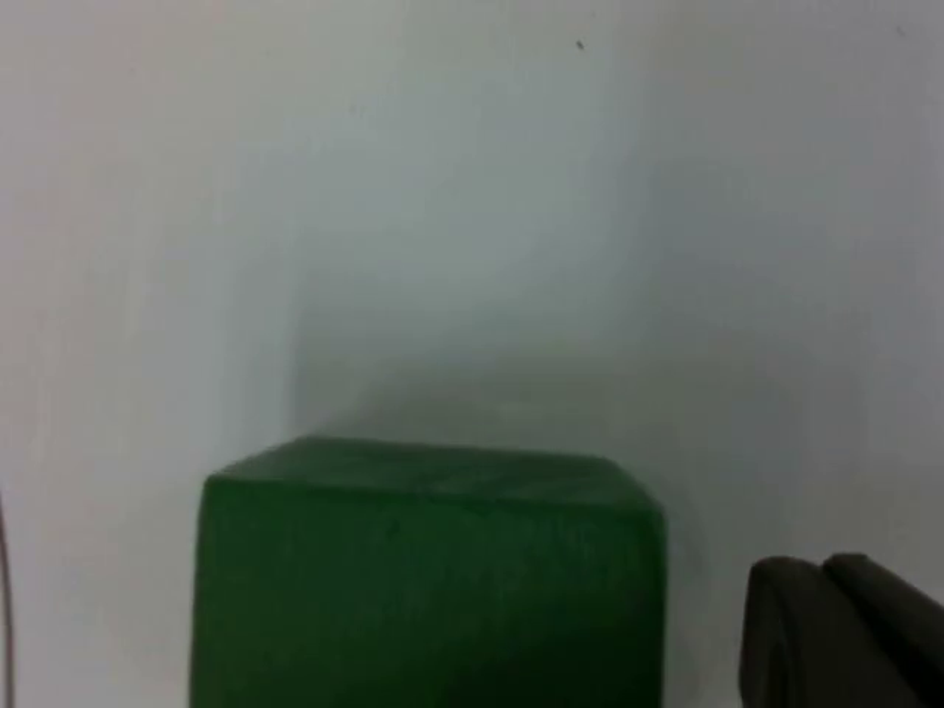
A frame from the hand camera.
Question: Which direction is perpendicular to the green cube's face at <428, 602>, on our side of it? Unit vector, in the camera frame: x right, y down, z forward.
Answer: (-0.07, -0.11, -0.99)

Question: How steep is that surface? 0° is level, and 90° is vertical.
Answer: 4 degrees

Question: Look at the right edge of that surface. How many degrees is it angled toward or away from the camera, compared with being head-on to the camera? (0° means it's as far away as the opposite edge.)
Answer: 7 degrees toward

